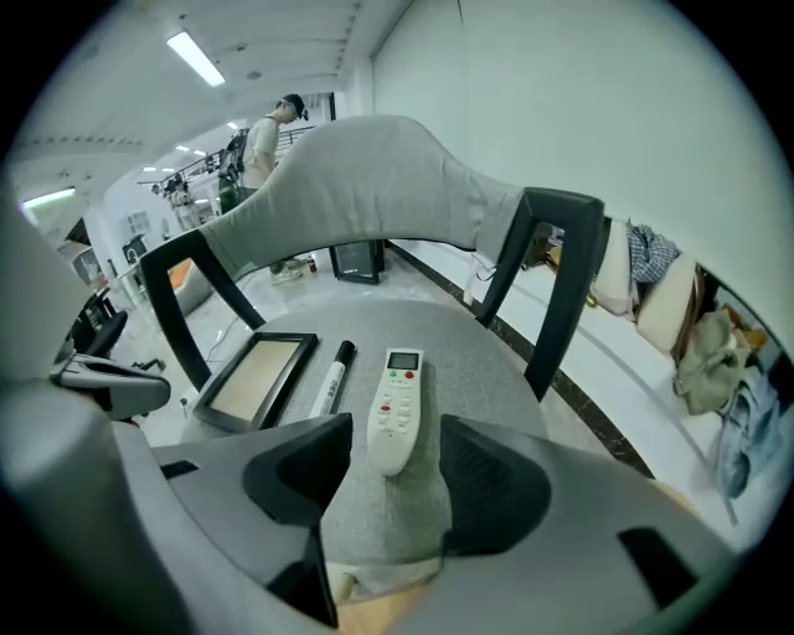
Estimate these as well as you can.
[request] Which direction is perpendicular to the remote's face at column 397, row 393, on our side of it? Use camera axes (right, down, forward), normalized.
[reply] (-0.06, -0.87, -0.50)
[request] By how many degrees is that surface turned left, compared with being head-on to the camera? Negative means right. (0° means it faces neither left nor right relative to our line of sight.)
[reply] 4
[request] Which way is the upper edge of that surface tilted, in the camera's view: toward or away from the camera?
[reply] Away.
